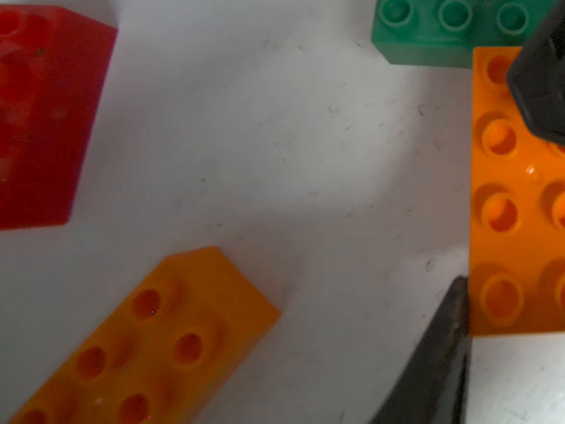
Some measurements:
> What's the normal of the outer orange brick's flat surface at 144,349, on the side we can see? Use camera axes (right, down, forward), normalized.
(-0.39, 0.00, -0.92)
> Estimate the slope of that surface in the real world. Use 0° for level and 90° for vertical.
5°.
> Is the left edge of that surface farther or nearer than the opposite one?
Farther.
